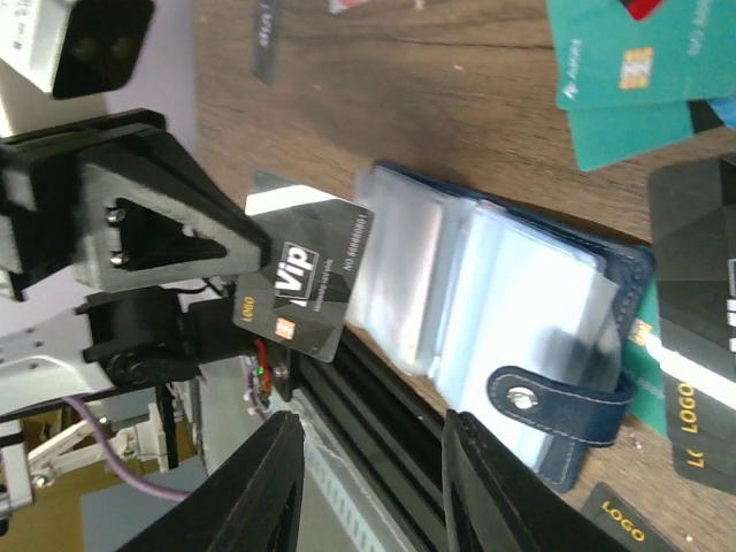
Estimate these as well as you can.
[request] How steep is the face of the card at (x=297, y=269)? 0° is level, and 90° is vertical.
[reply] 41 degrees.
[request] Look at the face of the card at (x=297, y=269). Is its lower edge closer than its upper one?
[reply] No.
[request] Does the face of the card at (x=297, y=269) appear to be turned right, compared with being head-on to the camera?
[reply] No.
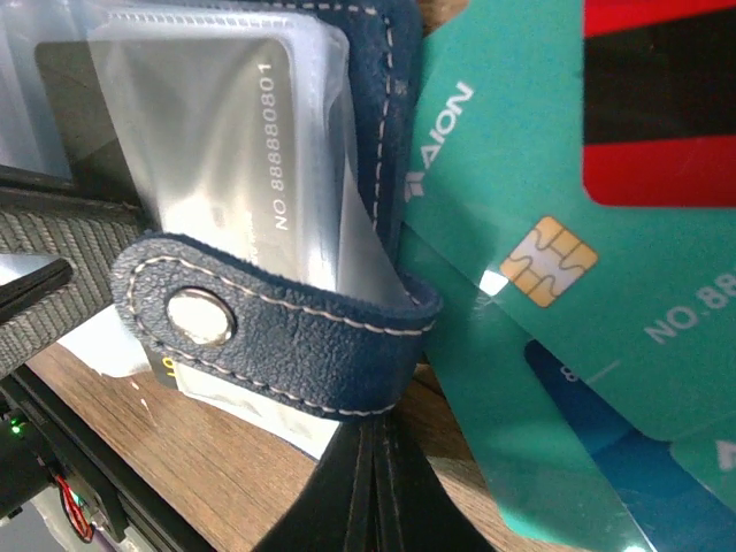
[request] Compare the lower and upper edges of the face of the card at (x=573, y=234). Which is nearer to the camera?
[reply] Upper.
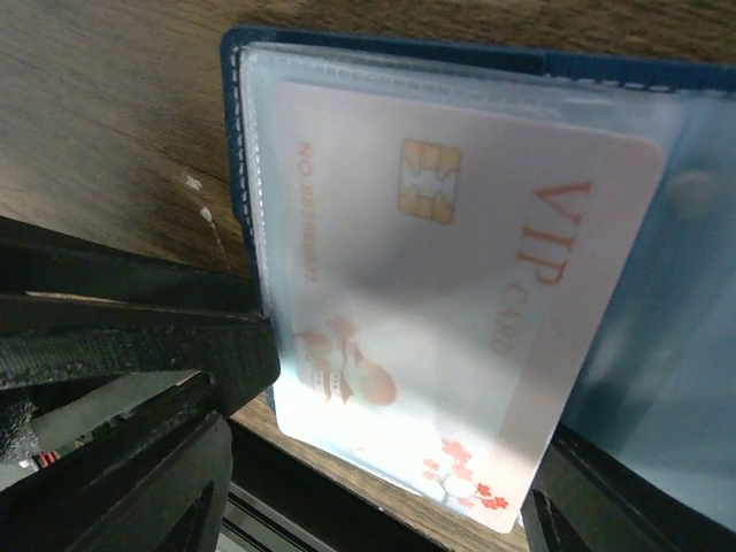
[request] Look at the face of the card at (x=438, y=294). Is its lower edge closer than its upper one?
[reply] No.
